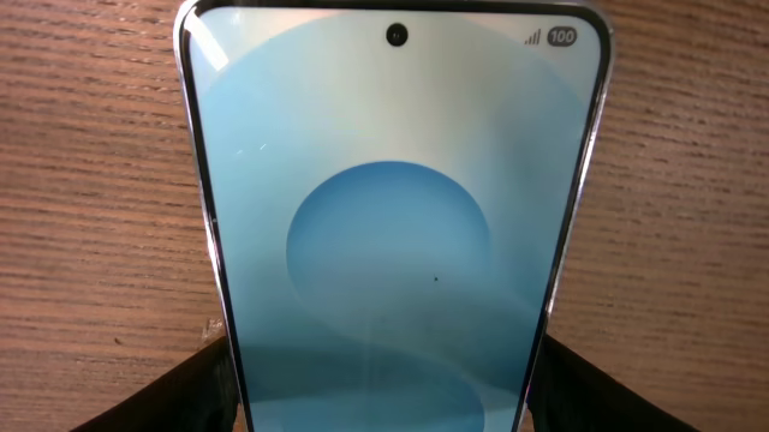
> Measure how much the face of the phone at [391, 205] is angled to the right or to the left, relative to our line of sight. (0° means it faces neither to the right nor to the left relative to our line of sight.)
To the right by 4 degrees.
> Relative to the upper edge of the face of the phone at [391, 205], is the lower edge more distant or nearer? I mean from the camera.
More distant.
